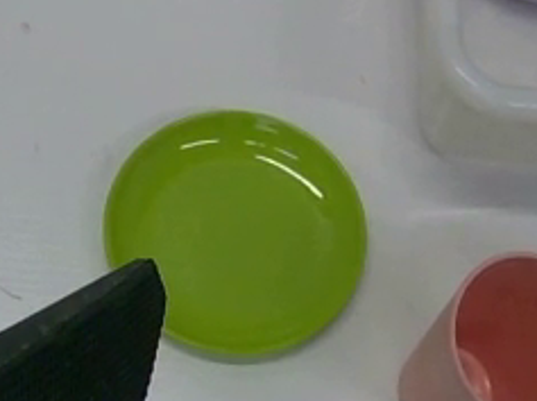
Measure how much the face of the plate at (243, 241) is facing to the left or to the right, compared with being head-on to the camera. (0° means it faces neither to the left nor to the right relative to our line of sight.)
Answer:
To the right by 7 degrees.
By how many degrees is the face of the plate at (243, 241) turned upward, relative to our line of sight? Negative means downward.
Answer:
20
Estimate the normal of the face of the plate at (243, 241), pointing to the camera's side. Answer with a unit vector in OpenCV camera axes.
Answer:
[0.14, -0.38, -0.92]
